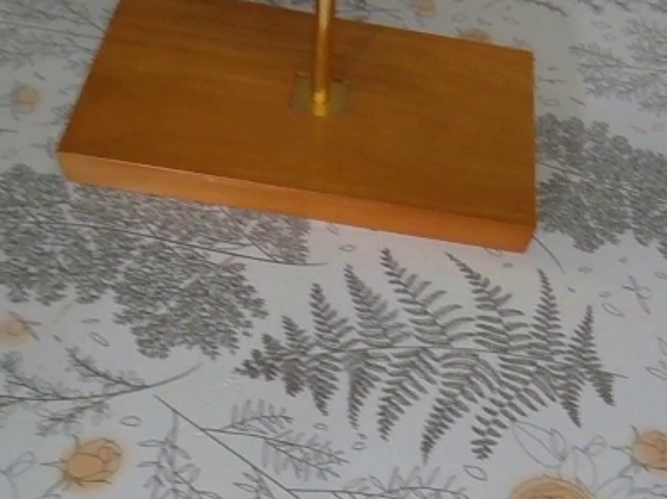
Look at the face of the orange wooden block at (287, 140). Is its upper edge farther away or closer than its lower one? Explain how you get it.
Normal (right, down, forward): x=0.07, y=-0.61, z=-0.79
Result: Farther away

